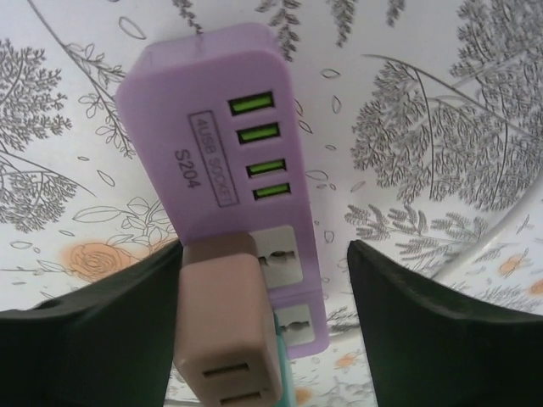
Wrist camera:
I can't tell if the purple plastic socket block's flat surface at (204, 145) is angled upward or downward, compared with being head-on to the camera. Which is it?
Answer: down
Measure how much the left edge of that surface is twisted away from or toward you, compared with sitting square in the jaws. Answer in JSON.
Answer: {"direction": "toward", "degrees": 7}
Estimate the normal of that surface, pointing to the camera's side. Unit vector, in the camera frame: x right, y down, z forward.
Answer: x=0.12, y=0.59, z=-0.80
